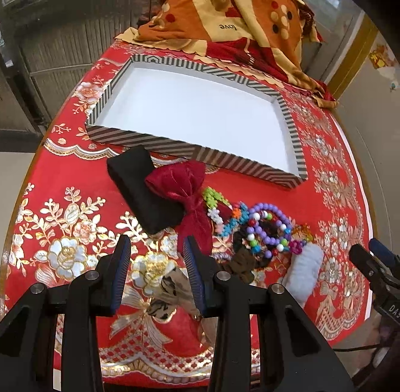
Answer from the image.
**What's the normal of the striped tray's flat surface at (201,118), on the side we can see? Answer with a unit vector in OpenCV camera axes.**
(0.27, -0.37, -0.89)

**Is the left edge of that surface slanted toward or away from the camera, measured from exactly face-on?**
Toward the camera

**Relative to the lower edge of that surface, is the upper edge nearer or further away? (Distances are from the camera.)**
Further away

